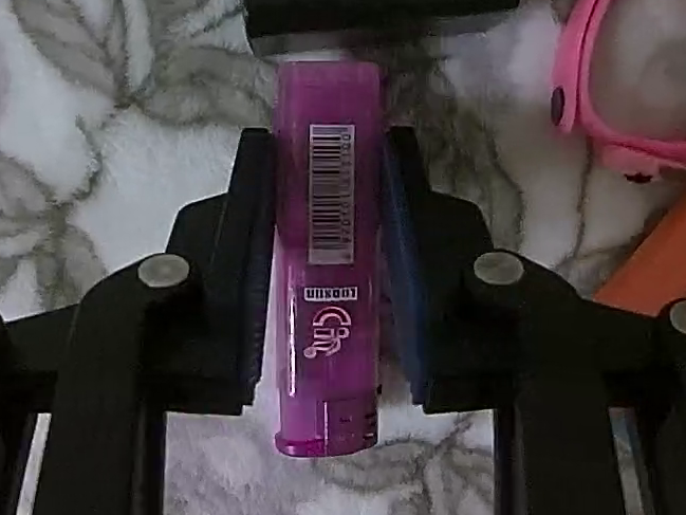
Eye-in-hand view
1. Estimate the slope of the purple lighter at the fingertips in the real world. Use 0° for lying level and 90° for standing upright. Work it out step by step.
Ends: lower <329, 457>; upper <321, 60>
Axis, upper to lower (right, down, forward): [0.02, 1.00, 0.02]
Up: [0.03, 0.17, -0.98]
Result: 9°.
